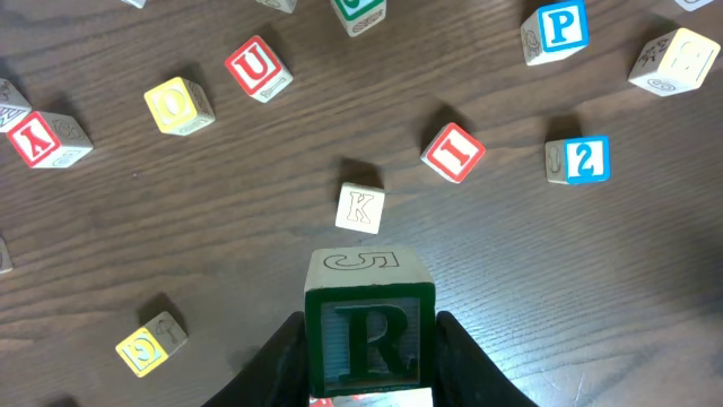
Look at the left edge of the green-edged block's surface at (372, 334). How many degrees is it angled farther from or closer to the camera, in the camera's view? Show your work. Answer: Normal (right, down, forward): [0.03, 0.06, -1.00]
Result: Closer to the camera by 4 degrees.
